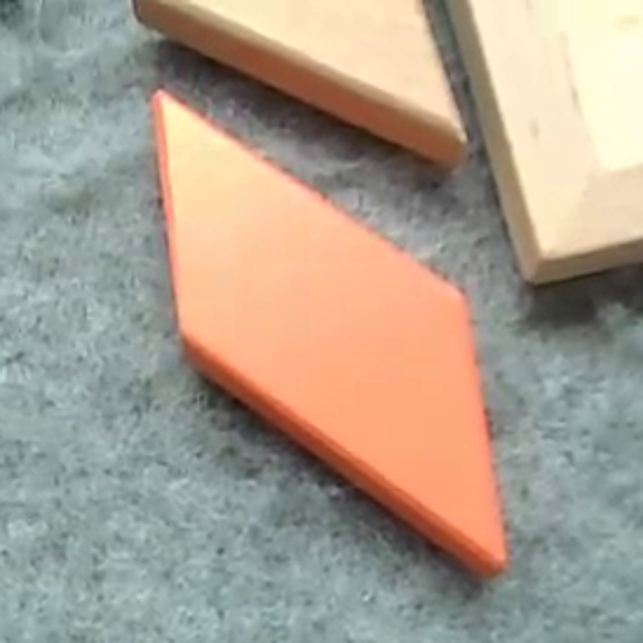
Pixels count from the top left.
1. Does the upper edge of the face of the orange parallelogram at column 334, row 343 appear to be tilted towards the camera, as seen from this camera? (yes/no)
no
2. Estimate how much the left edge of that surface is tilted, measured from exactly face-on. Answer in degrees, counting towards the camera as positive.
5
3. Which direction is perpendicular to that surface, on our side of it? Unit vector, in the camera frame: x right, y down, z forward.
[0.07, -0.35, -0.94]
